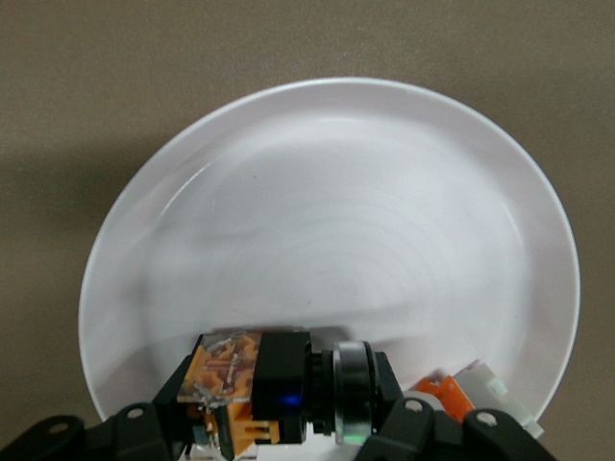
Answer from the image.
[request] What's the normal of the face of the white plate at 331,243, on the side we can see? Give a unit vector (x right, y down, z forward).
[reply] [0.10, 0.28, -0.95]
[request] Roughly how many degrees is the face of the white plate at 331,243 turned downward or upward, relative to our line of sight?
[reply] down by 19°
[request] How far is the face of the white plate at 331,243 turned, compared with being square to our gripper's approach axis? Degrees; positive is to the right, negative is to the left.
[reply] 5
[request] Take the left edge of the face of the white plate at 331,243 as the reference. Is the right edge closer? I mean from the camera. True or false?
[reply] false
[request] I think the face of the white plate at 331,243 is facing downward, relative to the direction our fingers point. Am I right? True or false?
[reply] true
